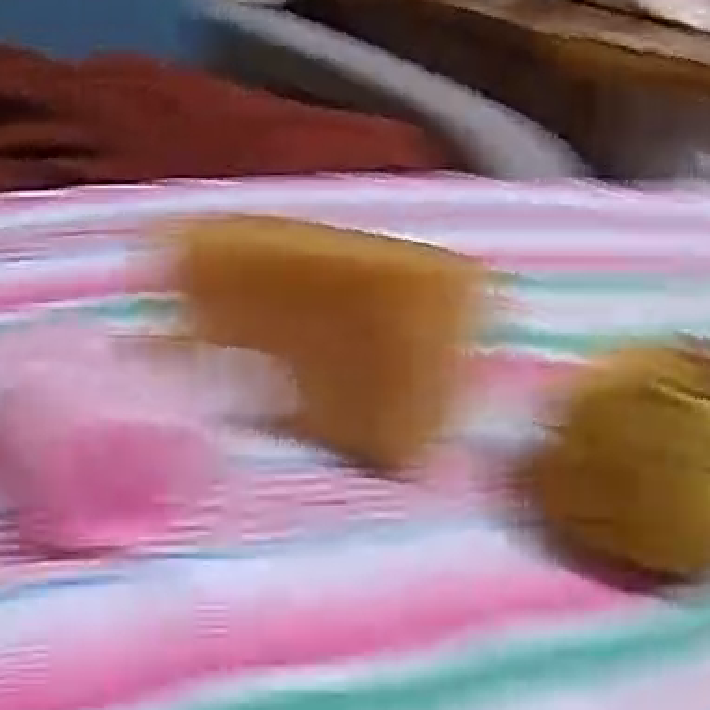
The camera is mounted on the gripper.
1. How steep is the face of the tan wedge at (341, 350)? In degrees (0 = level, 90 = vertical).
84°.
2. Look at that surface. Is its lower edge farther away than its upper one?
Yes.
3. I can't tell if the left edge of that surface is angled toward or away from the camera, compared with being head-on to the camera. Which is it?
Away.
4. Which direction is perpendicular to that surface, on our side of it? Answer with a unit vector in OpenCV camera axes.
(-0.24, 0.27, -0.93)
